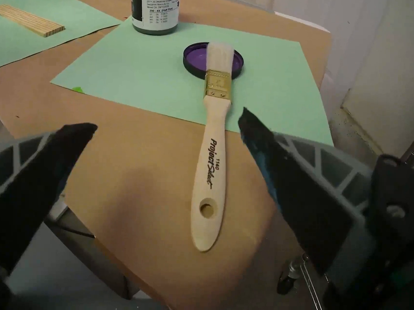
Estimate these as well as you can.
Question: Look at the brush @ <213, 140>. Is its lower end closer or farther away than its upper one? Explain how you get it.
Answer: Ends: lower <200, 251>; upper <222, 42>
Axis, upper to lower (right, down, forward): [-0.12, 0.85, -0.51]
Result: Closer.

